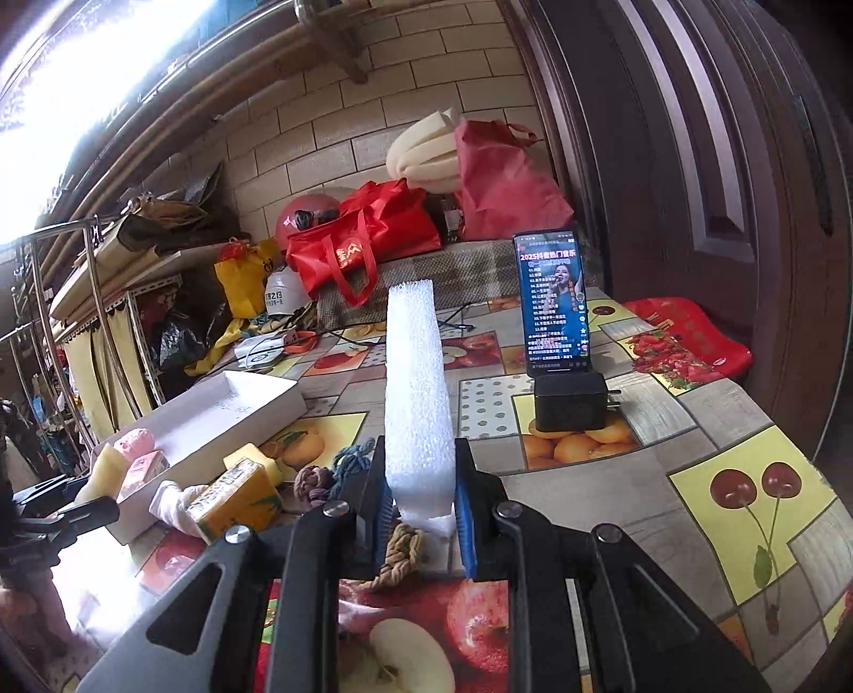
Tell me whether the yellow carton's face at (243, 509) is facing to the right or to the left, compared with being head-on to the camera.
right
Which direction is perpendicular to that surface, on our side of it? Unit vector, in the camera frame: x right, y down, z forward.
[0.91, -0.03, -0.42]
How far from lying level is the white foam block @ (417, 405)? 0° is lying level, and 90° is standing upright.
27 degrees
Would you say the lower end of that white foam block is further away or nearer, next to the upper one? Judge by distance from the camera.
nearer
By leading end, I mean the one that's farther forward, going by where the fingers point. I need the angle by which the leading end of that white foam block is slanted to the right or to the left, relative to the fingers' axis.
left by 4 degrees
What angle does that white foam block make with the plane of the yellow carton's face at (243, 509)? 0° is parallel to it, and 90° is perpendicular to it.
19 degrees
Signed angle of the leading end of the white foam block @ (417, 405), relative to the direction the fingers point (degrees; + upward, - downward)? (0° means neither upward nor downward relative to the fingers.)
34
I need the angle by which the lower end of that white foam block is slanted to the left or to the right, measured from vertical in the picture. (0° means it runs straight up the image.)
right by 4 degrees
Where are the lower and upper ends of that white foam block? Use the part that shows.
(425, 529) and (409, 281)
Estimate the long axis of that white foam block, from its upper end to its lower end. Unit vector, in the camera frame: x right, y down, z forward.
[0.07, 0.72, -0.69]
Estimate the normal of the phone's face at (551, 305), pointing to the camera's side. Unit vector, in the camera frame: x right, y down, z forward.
[-0.35, 0.08, -0.93]
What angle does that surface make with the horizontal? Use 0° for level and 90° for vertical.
73 degrees
